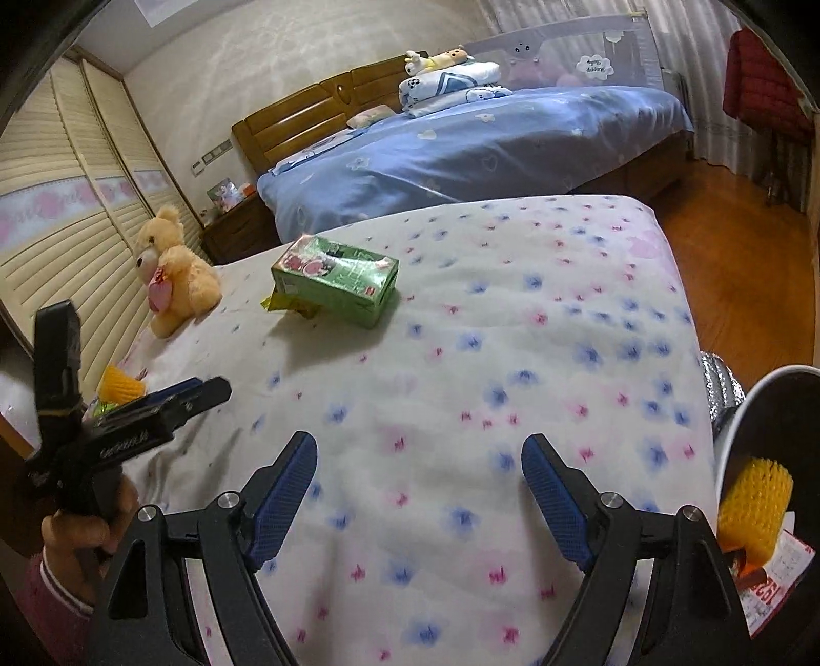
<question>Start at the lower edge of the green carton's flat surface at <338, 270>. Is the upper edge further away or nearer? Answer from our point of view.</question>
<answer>Further away.</answer>
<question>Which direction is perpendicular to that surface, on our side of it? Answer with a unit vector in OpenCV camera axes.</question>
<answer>x=0.16, y=-0.57, z=-0.81</answer>
